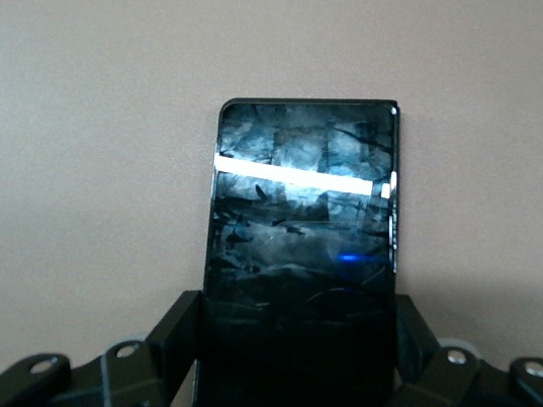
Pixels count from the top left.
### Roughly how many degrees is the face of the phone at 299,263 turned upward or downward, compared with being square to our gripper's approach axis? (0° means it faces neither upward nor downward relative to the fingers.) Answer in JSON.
{"direction": "up", "degrees": 16}

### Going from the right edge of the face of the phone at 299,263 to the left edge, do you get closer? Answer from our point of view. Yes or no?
no

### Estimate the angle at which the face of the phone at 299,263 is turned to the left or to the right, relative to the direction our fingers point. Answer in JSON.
{"direction": "left", "degrees": 6}

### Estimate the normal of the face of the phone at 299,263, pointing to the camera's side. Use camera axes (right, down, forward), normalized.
x=-0.23, y=-0.07, z=-0.97

